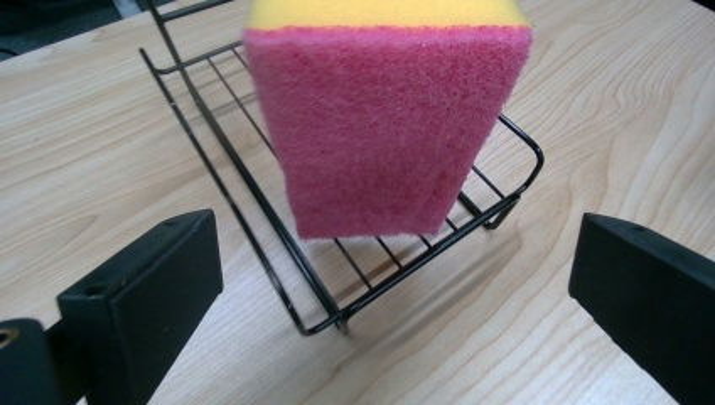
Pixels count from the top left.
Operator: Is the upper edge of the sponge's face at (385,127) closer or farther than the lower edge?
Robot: Closer.
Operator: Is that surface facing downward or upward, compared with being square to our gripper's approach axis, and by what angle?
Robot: 43 degrees down.
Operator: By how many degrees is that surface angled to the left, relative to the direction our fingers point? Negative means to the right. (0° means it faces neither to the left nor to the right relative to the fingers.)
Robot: -4
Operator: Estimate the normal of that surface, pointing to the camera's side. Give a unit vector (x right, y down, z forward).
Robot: [0.05, 0.87, -0.49]
